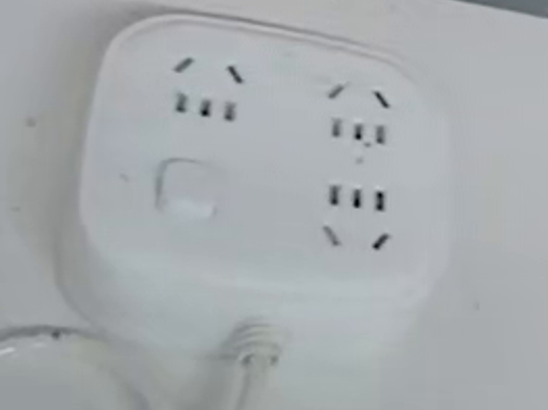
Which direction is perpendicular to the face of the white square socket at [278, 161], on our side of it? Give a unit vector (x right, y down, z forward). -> (0.20, -0.61, -0.77)
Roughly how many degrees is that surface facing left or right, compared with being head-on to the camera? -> 15° right
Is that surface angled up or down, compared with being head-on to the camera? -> up
